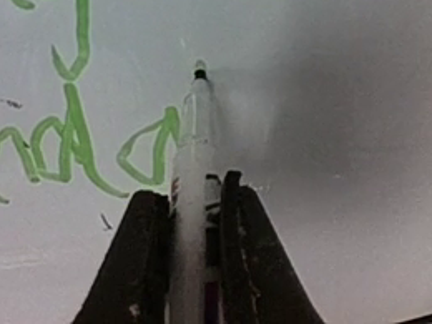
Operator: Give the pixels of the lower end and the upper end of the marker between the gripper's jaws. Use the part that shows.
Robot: (191, 323) and (197, 62)
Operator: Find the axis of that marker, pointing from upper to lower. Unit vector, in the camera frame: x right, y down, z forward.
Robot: x=0.02, y=0.50, z=-0.86
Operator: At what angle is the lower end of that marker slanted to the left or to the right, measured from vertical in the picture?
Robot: Left by 1°.
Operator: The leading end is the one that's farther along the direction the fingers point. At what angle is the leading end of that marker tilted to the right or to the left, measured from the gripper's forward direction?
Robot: Right by 1°.
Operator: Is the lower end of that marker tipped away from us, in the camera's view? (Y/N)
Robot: N
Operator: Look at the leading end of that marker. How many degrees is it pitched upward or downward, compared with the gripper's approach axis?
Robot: Down by 19°.
